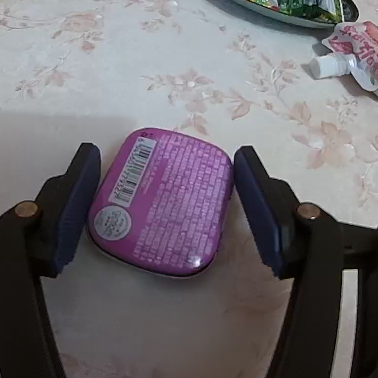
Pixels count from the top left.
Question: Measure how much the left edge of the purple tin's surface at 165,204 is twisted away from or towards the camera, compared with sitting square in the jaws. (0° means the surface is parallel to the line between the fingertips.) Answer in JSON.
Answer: {"direction": "towards", "degrees": 2}

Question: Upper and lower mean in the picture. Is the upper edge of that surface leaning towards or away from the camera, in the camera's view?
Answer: away

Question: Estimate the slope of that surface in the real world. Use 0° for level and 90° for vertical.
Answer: 5°

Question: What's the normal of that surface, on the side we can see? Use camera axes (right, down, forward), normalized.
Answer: x=0.12, y=-0.41, z=-0.90

